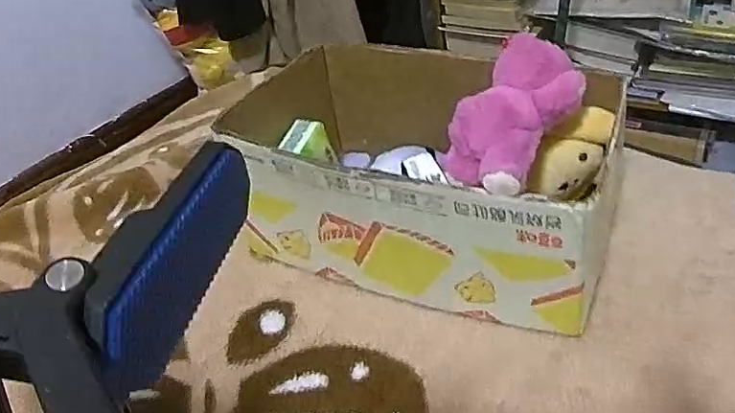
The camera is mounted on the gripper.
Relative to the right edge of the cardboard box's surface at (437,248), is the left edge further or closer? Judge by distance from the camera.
Further
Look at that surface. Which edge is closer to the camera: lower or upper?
Upper
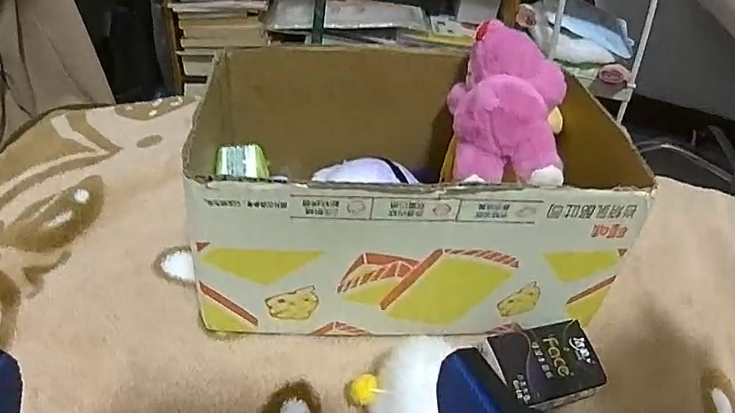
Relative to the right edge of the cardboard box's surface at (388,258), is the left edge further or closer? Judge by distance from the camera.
Closer
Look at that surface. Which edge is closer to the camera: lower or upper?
Upper
